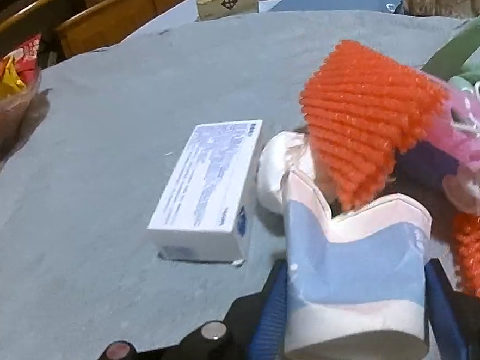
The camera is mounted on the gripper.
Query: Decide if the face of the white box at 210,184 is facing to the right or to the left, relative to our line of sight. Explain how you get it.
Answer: Normal (right, down, forward): x=-0.24, y=-0.71, z=-0.66
Result: left
